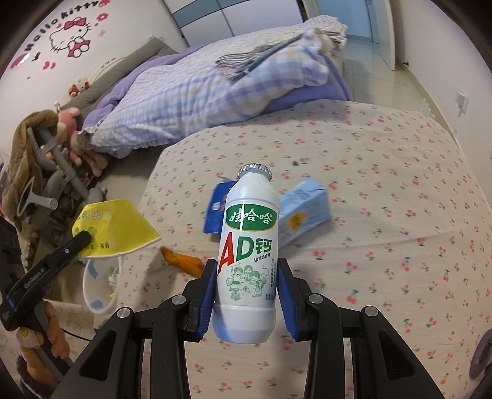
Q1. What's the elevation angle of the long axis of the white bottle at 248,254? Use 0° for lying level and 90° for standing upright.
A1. 7 degrees.

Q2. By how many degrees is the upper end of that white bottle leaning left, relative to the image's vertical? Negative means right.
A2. -6

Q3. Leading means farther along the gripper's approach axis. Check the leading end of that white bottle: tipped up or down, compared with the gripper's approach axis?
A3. Up.

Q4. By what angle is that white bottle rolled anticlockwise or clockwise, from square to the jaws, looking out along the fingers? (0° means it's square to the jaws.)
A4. 8 degrees clockwise.

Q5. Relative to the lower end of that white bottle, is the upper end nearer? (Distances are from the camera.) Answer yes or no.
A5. No.

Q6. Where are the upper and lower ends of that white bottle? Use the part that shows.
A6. 258,163 and 238,343

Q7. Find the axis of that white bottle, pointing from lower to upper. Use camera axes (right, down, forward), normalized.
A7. (0.11, -0.90, 0.43)

